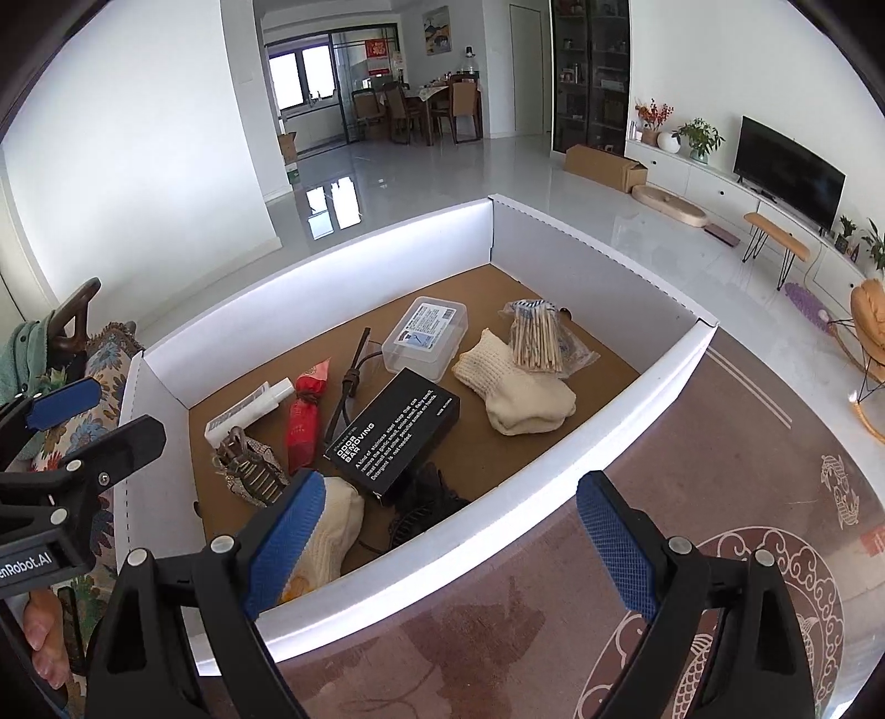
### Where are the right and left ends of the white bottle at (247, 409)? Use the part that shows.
(291, 383) and (205, 437)

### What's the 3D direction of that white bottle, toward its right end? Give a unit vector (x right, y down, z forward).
(0.80, -0.46, 0.38)

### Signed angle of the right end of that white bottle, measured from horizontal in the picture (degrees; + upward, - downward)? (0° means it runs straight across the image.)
32

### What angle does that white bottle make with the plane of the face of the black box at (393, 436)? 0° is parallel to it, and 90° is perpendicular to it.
1°

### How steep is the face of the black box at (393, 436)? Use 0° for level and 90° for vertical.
4°

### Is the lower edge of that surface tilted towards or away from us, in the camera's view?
towards

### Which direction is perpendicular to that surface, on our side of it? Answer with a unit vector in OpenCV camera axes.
(-0.04, -0.65, -0.76)

